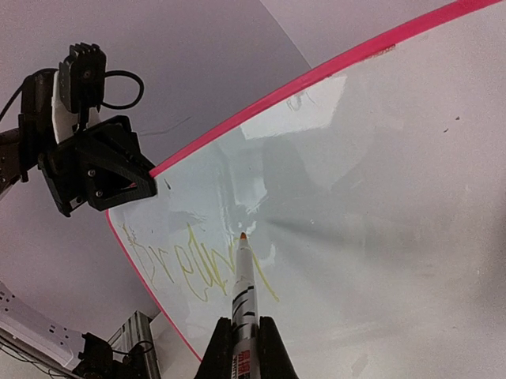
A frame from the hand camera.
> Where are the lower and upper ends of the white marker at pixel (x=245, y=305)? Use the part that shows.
(x=245, y=378) and (x=245, y=232)
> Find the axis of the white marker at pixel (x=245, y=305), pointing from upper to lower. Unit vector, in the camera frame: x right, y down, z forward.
(0.03, 0.37, -0.93)
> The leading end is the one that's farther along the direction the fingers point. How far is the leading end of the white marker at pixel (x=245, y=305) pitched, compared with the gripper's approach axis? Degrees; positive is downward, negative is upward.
5
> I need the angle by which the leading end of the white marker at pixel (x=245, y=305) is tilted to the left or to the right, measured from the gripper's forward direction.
0°
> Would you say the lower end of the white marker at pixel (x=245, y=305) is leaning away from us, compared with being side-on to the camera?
nope
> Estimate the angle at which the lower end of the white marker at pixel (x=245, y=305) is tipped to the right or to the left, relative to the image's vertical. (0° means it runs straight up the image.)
0°
